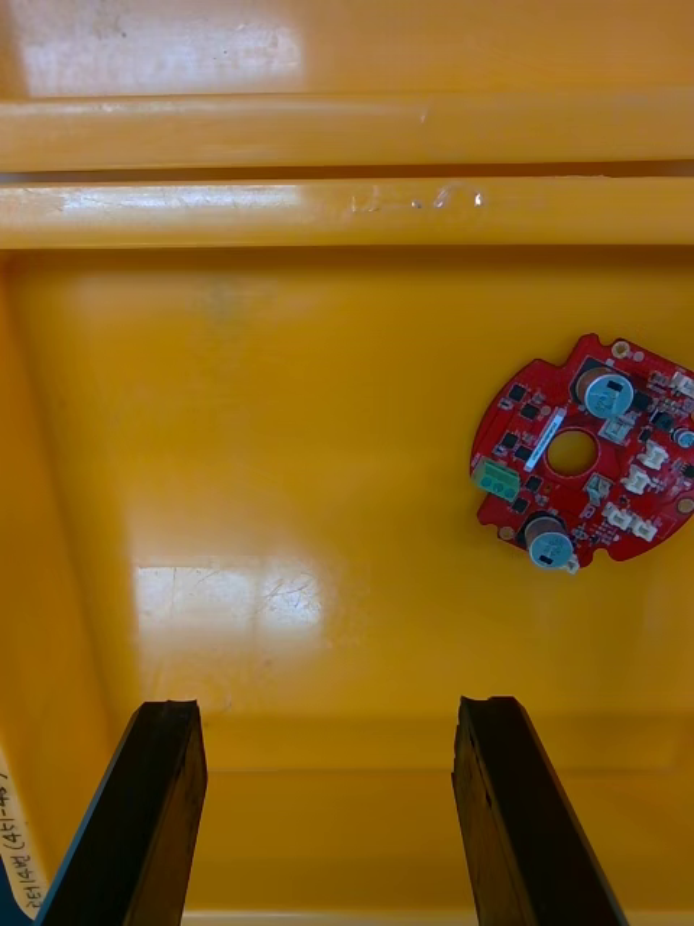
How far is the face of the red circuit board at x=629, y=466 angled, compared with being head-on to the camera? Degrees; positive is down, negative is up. 20
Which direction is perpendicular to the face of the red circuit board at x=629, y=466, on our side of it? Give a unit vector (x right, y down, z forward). [-0.14, 0.33, -0.93]
